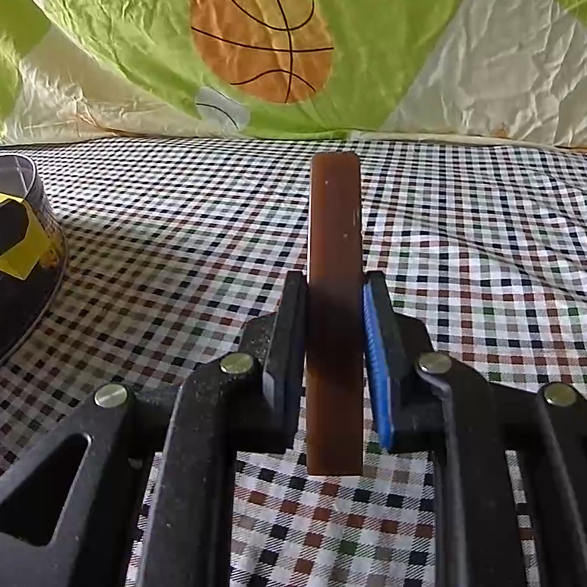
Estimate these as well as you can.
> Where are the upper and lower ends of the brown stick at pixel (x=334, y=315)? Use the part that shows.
(x=333, y=153) and (x=335, y=474)
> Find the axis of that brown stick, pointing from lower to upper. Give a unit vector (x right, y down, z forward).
x=0.02, y=-0.99, z=0.17
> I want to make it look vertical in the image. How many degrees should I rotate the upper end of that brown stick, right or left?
0°
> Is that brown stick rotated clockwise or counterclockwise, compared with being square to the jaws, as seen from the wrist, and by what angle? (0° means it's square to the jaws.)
0°
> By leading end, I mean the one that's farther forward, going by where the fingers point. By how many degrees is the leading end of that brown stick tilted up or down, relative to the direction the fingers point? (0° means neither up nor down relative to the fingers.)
up by 49°
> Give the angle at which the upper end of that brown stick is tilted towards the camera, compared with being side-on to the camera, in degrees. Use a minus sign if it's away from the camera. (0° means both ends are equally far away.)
-8
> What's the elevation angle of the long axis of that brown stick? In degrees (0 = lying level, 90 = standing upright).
38°
